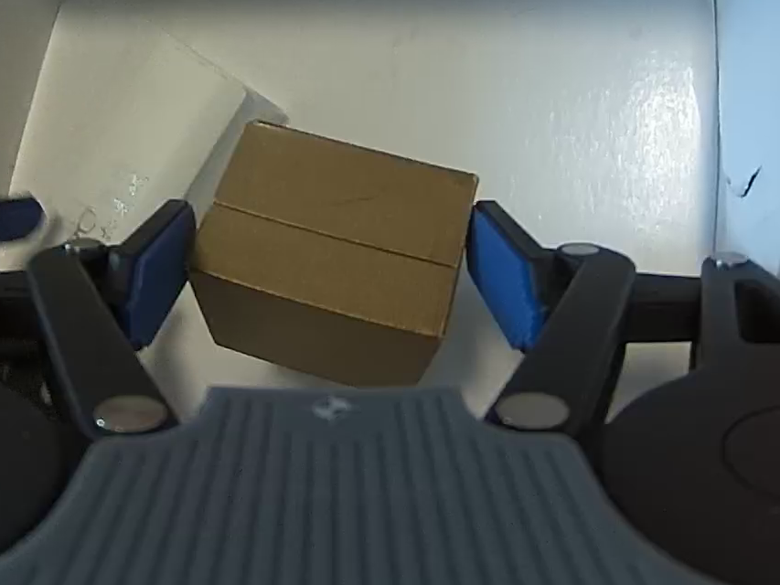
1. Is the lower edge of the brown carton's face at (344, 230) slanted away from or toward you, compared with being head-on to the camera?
Toward me
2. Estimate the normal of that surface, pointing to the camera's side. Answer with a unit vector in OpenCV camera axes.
[0.03, -0.30, -0.95]
